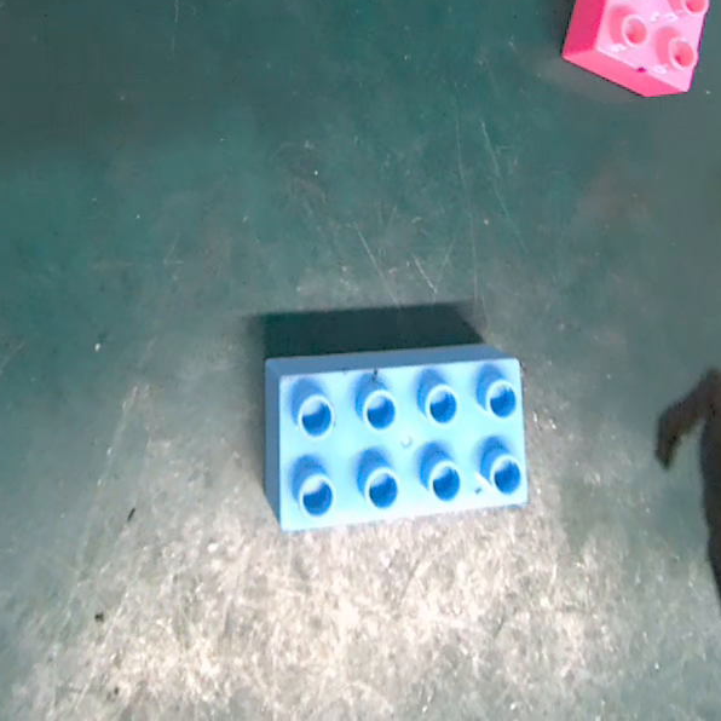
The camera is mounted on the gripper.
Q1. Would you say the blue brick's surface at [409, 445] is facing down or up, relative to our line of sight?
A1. down

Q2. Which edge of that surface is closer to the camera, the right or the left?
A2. the left edge

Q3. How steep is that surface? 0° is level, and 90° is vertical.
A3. 1 degree

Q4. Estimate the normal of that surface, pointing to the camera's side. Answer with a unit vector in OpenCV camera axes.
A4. x=0.29, y=0.16, z=-0.94

